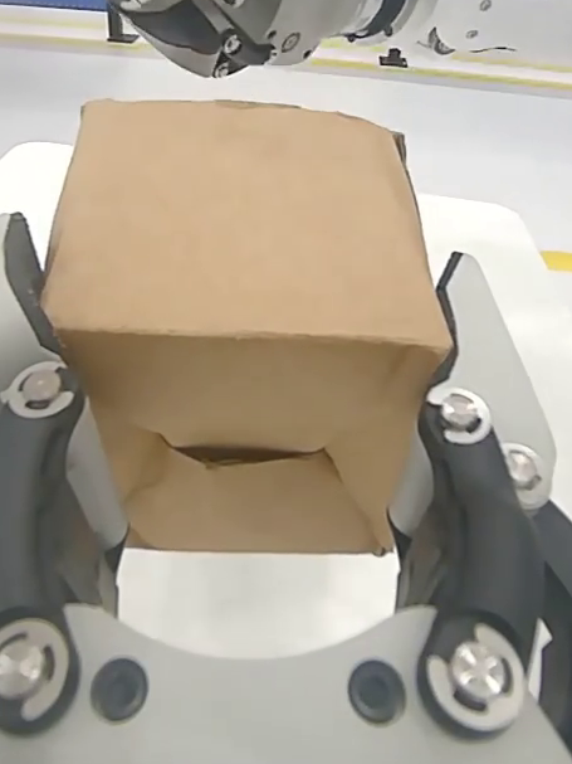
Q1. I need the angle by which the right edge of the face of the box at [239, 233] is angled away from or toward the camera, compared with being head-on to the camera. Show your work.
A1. Normal (right, down, forward): x=0.11, y=-0.55, z=-0.83
Result: away from the camera by 4°

